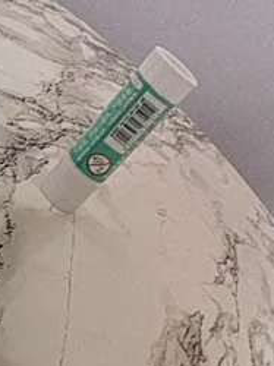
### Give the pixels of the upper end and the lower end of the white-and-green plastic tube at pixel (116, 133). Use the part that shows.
(179, 61) and (52, 203)

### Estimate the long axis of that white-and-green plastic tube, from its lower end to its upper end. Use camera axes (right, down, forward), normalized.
[0.67, -0.63, -0.38]

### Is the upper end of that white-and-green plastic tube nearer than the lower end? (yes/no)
Yes.

